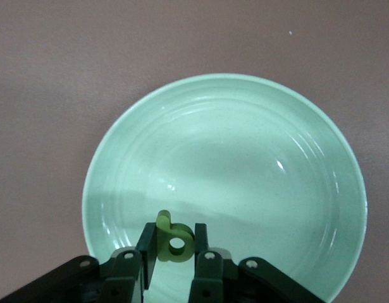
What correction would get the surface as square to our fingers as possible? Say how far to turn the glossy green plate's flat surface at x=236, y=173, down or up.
turn it 2° up
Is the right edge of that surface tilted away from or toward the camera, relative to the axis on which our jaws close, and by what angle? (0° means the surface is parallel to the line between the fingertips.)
3° toward
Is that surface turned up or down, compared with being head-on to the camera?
down
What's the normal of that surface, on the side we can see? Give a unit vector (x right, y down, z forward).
(-0.03, 0.11, -0.99)
